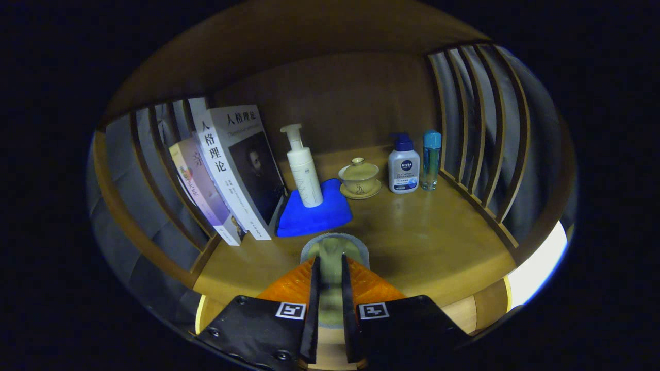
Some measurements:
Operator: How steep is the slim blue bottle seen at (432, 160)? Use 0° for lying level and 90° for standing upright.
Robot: 88 deg
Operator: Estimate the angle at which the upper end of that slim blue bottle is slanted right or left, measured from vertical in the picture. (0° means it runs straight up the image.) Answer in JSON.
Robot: {"direction": "right", "degrees": 4}
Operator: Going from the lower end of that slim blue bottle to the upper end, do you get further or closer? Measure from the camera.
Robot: closer
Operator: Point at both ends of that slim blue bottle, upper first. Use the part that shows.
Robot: (432, 130) and (428, 191)
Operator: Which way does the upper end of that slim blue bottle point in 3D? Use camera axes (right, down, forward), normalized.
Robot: (-0.23, -0.82, -0.52)
